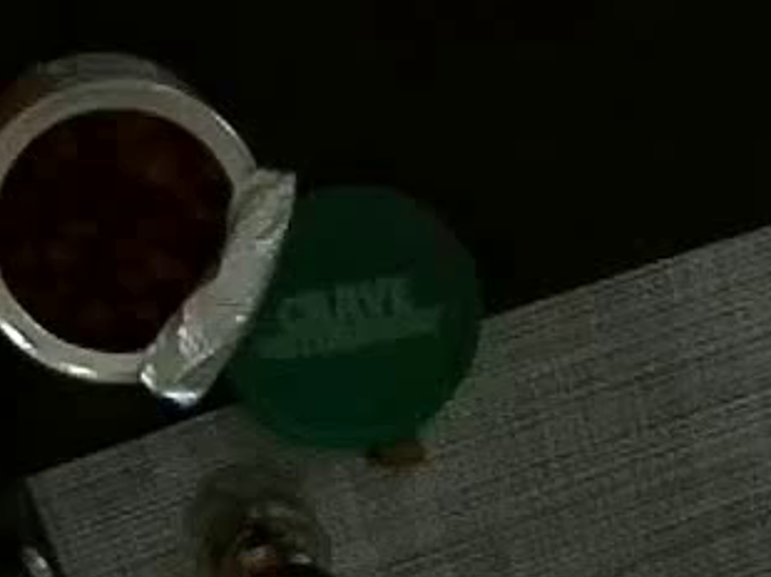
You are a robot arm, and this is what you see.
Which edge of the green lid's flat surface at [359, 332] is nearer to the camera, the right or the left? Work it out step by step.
Normal (right, down, forward): (0.19, 0.23, -0.95)
Result: the left edge
